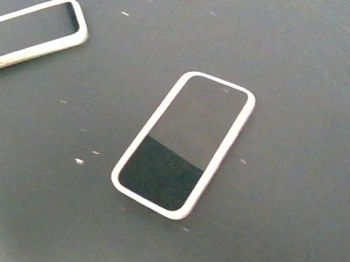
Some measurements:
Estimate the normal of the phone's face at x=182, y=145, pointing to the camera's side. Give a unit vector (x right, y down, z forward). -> [-0.05, -0.58, -0.82]
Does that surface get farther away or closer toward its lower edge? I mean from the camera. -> Closer.
